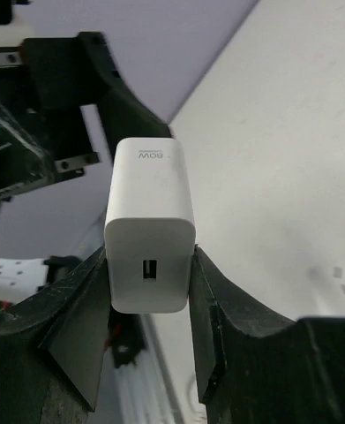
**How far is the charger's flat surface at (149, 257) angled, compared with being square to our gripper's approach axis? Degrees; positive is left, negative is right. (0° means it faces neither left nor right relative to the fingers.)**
-3

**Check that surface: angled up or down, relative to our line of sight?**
down

